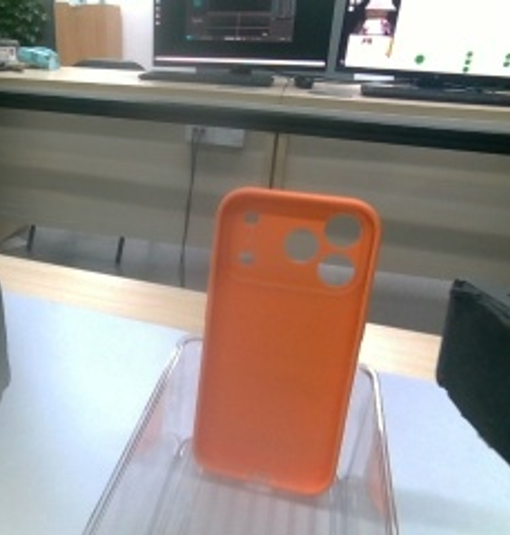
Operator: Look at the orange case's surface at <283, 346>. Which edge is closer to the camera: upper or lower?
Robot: The upper edge
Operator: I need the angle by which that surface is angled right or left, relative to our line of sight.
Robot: 1 deg left
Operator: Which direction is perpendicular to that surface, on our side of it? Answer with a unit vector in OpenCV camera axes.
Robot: [-0.06, 0.20, -0.98]
